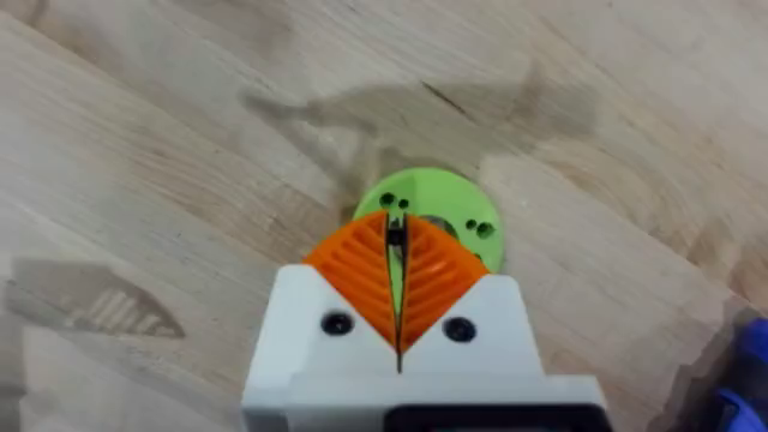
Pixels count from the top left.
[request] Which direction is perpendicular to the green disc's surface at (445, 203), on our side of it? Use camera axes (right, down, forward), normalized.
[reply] (0.05, 0.12, -0.99)
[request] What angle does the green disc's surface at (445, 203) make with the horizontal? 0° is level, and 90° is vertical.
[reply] 3°
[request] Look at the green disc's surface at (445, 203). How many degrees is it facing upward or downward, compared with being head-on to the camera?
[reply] 5° down
